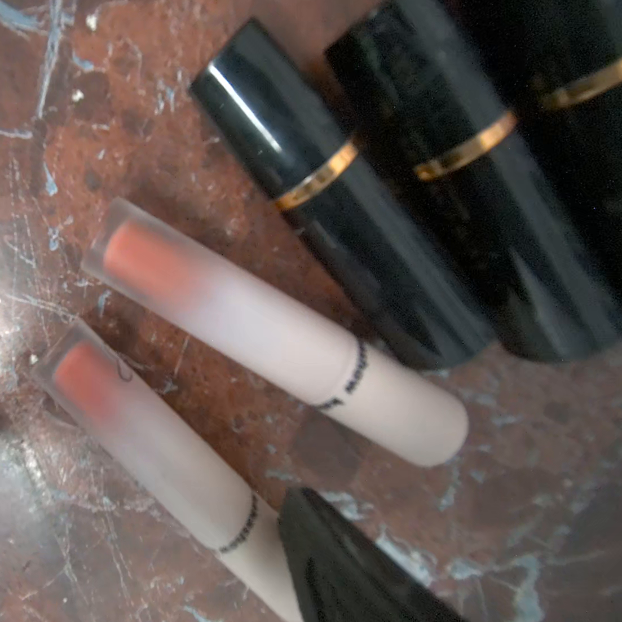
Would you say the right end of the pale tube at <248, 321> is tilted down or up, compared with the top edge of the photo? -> Down
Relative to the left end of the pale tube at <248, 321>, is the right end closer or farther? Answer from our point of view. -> Farther
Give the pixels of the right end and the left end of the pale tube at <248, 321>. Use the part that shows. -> <457, 451> and <98, 228>
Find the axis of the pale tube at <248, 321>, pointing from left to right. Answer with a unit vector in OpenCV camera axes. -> x=0.77, y=0.49, z=0.41
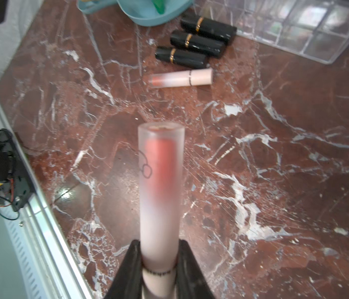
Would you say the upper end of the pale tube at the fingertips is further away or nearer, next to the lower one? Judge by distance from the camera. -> Nearer
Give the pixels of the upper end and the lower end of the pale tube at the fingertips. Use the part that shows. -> <161, 122> and <159, 297>
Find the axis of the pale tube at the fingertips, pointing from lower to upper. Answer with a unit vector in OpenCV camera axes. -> x=0.03, y=-0.97, z=-0.23
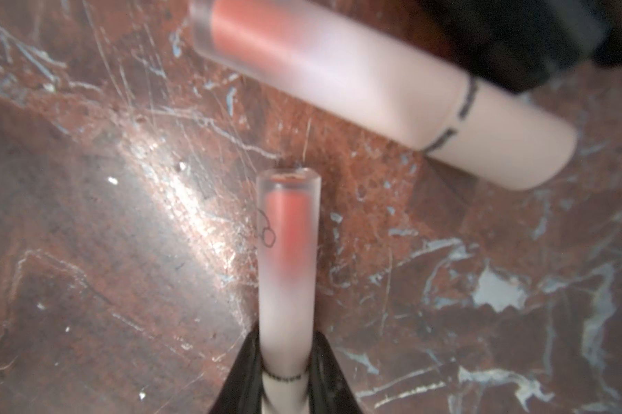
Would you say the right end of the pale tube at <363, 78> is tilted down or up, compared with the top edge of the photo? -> Down
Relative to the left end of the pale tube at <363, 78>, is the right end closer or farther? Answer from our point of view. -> Farther
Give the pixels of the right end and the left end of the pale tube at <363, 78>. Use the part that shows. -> <566, 164> and <190, 6>
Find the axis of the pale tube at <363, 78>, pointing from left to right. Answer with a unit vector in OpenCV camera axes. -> x=0.93, y=0.36, z=0.12
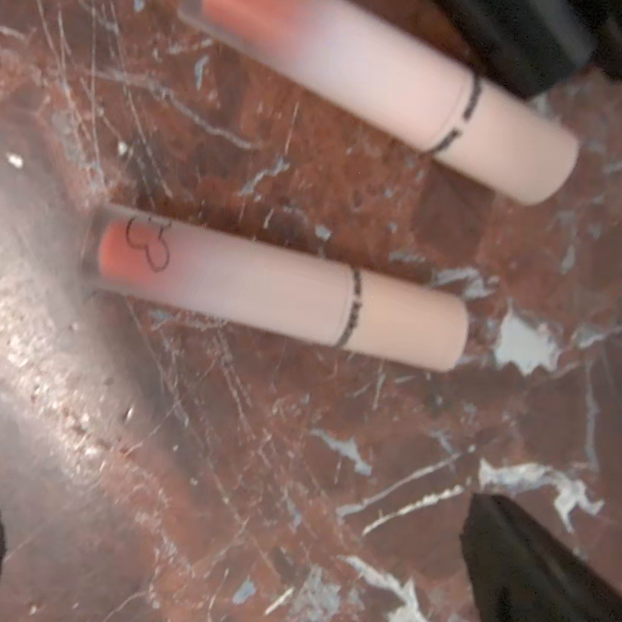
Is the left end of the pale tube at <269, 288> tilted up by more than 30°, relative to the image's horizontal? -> Nope
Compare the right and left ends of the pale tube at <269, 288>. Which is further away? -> Right
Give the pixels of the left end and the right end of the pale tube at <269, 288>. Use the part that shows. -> <86, 236> and <465, 344>
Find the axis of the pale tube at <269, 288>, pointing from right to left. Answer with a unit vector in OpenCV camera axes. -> x=-0.93, y=-0.24, z=-0.27
